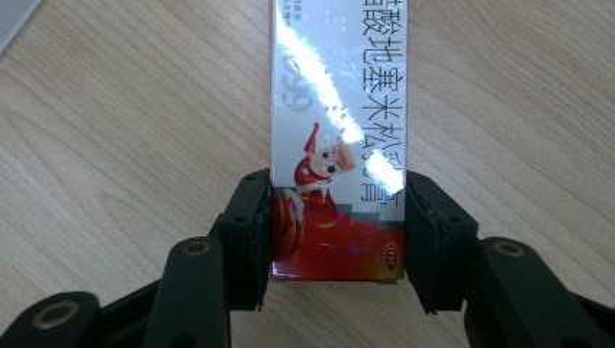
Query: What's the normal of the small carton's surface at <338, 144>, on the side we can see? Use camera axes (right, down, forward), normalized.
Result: x=-0.06, y=0.03, z=-1.00
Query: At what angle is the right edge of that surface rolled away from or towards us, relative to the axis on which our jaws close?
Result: Towards by 4 deg.
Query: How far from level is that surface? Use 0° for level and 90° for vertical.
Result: 3 deg.
